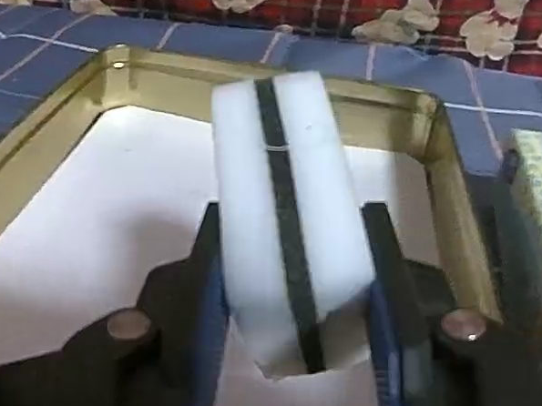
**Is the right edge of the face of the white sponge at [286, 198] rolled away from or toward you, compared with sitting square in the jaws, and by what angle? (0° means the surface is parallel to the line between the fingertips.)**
toward by 4 degrees

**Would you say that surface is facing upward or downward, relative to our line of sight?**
up

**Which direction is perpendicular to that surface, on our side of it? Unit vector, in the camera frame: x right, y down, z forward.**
[-0.09, -0.55, -0.83]

